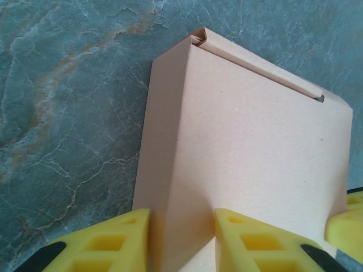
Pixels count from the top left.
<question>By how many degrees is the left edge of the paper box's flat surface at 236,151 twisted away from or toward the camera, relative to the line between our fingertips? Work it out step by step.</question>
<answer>Normal (right, down, forward): [0.53, 0.02, -0.85]
Line between the fingertips: [1.00, -0.02, -0.01]
Result: 33° toward</answer>
